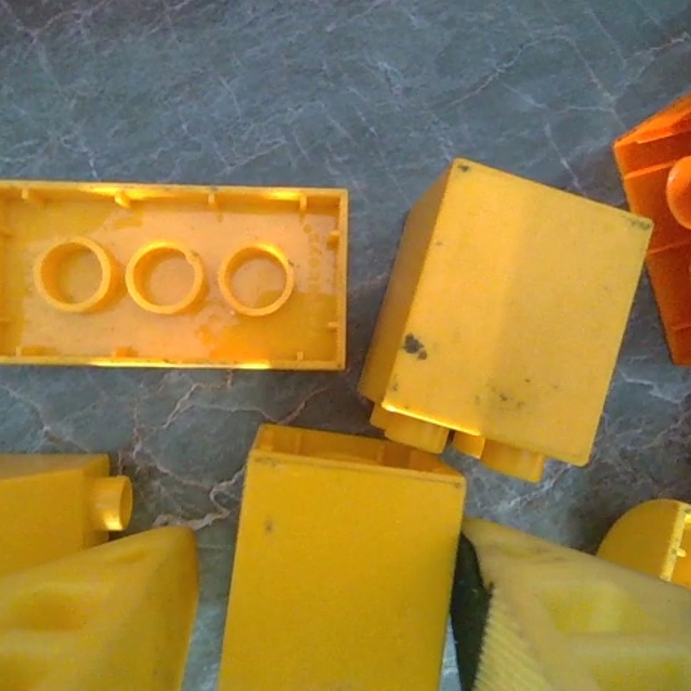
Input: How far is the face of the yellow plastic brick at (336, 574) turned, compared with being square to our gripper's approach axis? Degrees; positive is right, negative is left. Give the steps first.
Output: Normal (right, down, forward): [0.11, 0.00, -0.99]
Fingers: [-0.04, -0.45, 0.89]
Result: 5
